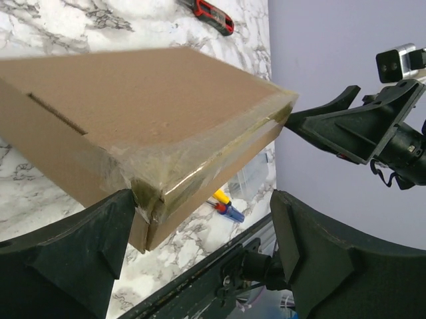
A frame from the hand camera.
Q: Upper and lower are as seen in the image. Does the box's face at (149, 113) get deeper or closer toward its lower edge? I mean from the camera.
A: Closer
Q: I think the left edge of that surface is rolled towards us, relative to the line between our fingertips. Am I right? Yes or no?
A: Yes
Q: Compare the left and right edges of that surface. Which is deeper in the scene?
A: Right
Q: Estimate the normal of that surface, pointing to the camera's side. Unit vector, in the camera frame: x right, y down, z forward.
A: x=0.22, y=-0.78, z=-0.58
